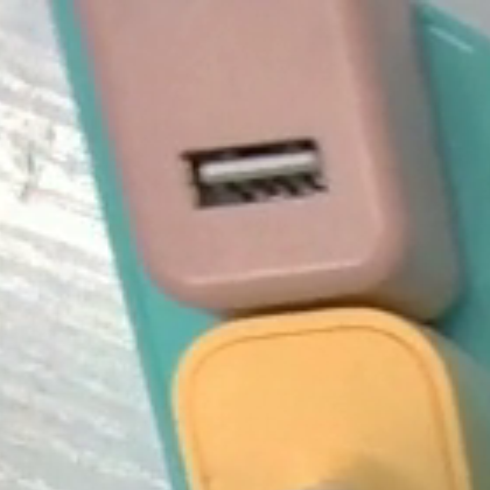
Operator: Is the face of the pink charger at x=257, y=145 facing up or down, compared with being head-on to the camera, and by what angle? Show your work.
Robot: Normal (right, down, forward): [-0.16, -0.05, -0.99]
Result: up by 6°
